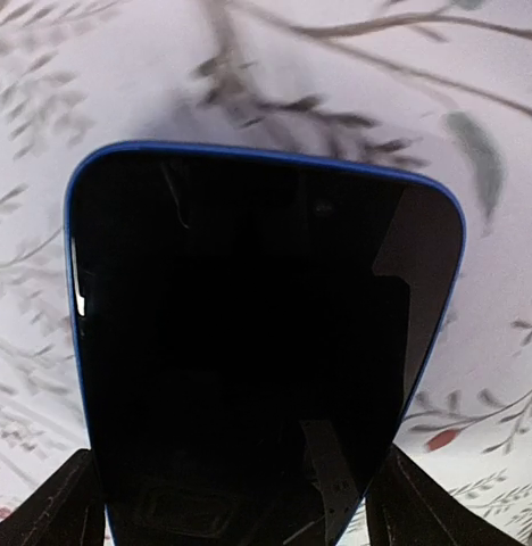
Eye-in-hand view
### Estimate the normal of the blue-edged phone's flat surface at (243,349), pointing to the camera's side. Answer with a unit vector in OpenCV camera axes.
(0.09, 0.36, -0.93)

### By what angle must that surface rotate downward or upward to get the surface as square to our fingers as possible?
turn it downward by 4°

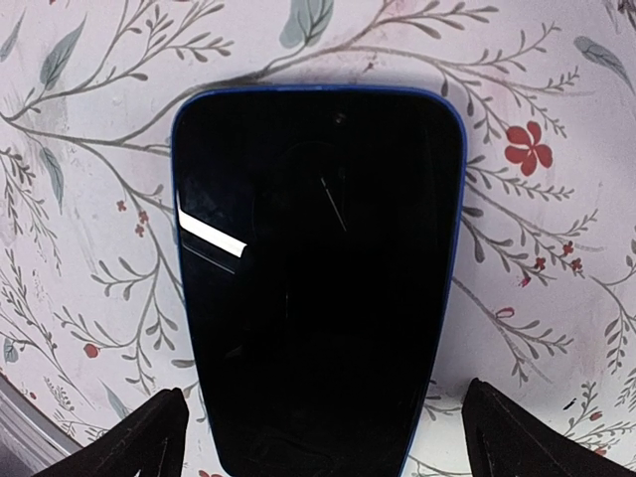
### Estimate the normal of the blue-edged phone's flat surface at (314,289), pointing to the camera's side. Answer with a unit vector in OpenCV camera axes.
(-0.16, 0.29, -0.94)

